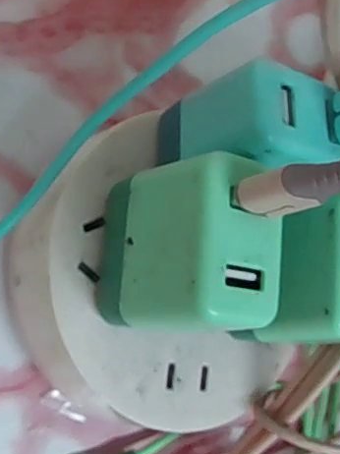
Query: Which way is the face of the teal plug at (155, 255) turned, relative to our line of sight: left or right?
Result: left
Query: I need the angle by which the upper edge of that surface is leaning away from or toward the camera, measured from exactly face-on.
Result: 9° away
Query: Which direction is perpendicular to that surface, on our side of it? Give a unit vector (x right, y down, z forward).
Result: x=-0.75, y=-0.13, z=-0.65
